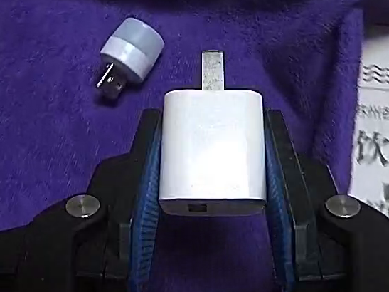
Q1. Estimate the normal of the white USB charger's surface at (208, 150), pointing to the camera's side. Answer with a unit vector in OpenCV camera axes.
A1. (-0.08, -0.23, -0.97)

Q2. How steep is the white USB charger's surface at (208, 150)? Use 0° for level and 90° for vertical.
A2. 7 deg.

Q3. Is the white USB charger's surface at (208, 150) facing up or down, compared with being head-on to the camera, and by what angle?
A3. 13 deg up.

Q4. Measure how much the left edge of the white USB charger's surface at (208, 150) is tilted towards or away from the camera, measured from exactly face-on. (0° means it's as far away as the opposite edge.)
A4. 3 deg away from the camera.

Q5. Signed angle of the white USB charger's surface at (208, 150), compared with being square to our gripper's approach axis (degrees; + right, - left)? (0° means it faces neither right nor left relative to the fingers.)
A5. -4

